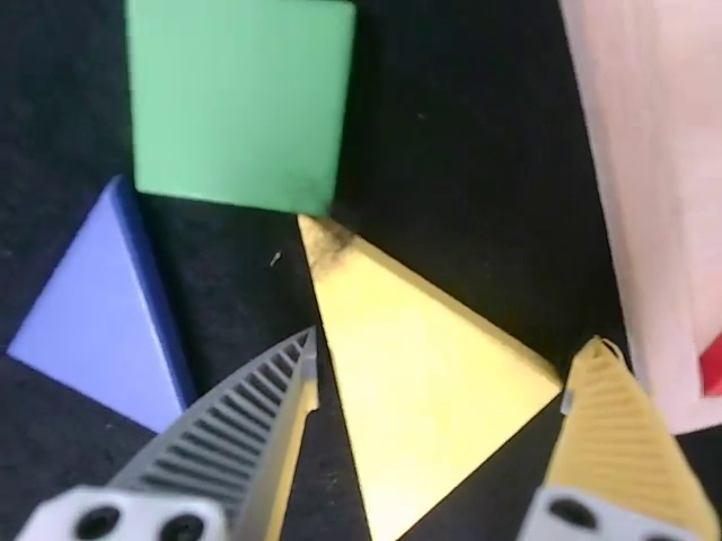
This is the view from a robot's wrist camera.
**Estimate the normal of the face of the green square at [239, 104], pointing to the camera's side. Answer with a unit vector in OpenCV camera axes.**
x=0.04, y=0.42, z=-0.91

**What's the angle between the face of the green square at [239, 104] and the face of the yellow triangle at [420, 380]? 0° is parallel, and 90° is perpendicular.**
5°

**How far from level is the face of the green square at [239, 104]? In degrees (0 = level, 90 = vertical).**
2°

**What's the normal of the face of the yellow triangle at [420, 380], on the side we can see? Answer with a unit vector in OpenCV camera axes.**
x=-0.04, y=0.40, z=-0.92

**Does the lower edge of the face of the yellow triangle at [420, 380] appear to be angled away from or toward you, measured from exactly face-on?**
Away

